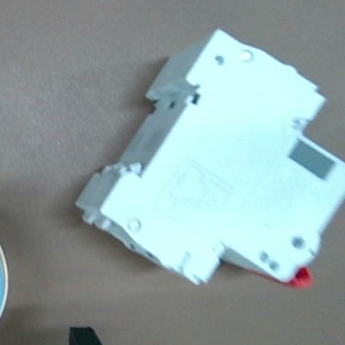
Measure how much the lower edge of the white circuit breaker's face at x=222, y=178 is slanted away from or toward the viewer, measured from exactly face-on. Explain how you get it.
Normal (right, down, forward): (0.41, 0.00, -0.91)
Result: 1° away.
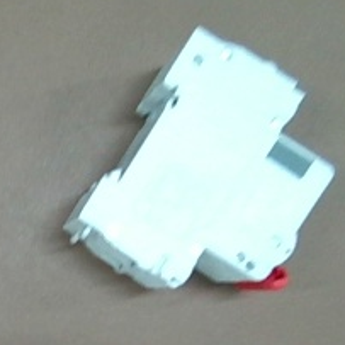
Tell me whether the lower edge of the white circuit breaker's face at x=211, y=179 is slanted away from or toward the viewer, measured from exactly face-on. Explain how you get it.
Normal (right, down, forward): (0.30, -0.17, -0.94)
Result: Toward.
